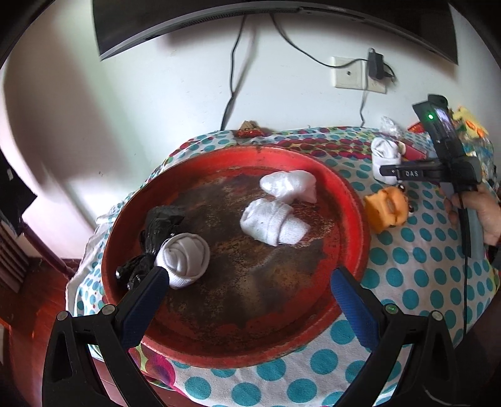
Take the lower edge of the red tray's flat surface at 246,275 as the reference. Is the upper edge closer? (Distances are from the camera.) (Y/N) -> N
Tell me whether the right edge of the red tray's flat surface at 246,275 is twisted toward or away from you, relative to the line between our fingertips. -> Toward.
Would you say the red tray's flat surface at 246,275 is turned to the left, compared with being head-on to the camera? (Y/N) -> Y
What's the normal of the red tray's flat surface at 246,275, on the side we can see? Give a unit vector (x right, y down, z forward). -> [-0.13, -0.74, -0.66]
